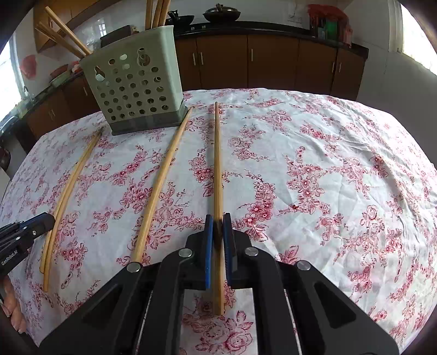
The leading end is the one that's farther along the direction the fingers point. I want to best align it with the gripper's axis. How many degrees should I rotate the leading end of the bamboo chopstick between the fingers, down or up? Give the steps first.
Ends: upper (x=217, y=101); lower (x=218, y=315)
Axis, lower to upper (right, down, forward): (-0.01, -0.76, 0.65)
Fingers: (0.00, -0.26, 0.97)
Result: Turn it 34 degrees down.
